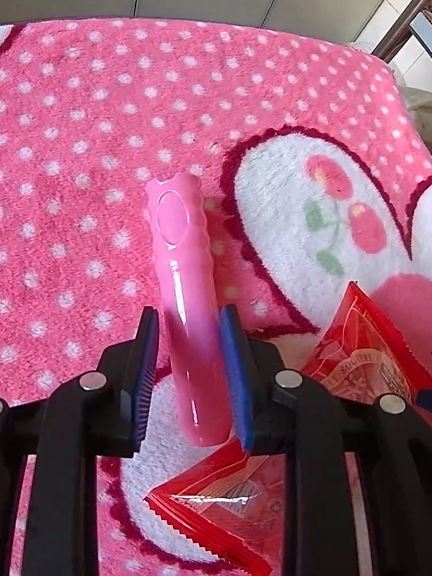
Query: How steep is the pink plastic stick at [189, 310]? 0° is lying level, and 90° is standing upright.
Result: 3 degrees
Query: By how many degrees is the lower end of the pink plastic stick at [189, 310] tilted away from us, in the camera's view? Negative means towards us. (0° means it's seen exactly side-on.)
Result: -4
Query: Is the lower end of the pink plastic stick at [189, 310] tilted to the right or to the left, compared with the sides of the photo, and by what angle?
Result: 7 degrees right
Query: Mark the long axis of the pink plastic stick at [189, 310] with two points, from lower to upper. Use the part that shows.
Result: [208, 445] and [172, 174]
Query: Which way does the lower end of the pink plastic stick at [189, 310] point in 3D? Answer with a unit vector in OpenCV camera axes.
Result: (0.14, 0.98, -0.11)
